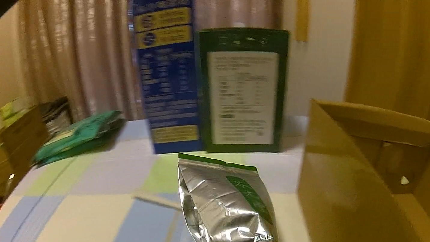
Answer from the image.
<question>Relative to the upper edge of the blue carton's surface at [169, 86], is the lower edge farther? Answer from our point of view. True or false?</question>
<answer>true</answer>
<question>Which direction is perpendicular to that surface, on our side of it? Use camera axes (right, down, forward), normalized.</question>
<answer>[-0.05, 0.37, -0.93]</answer>
